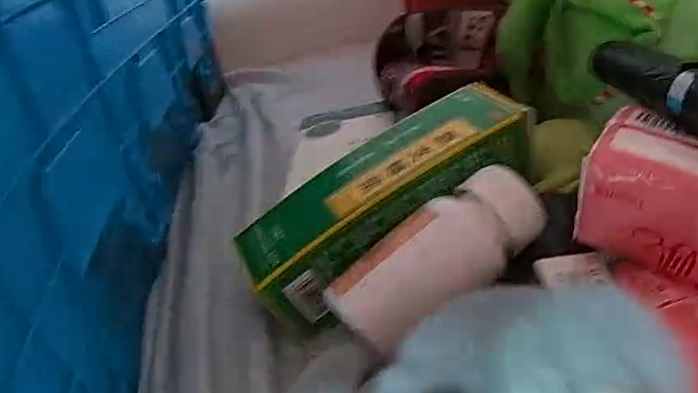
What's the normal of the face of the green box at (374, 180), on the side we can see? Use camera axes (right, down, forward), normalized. [-0.40, -0.69, -0.60]
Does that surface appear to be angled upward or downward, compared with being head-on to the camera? Up
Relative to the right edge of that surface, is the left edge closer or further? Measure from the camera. Further
